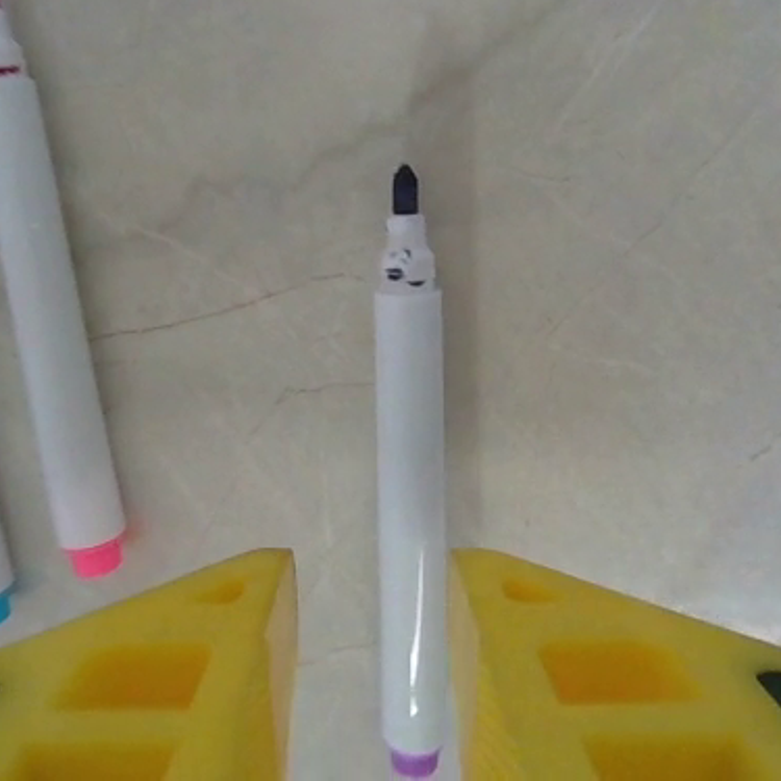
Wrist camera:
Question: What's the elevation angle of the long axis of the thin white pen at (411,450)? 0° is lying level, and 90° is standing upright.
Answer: 1°

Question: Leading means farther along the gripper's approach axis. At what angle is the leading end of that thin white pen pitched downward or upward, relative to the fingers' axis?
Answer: up by 73°

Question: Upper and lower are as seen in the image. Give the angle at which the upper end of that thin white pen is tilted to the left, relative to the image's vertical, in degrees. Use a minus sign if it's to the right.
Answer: 2

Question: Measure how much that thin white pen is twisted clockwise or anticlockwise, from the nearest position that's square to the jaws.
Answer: anticlockwise by 2°

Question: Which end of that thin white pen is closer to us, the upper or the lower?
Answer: upper

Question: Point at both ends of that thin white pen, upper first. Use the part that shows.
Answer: (402,165) and (420,775)

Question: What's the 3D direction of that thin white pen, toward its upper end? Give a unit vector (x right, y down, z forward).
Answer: x=-0.03, y=-0.96, z=-0.28

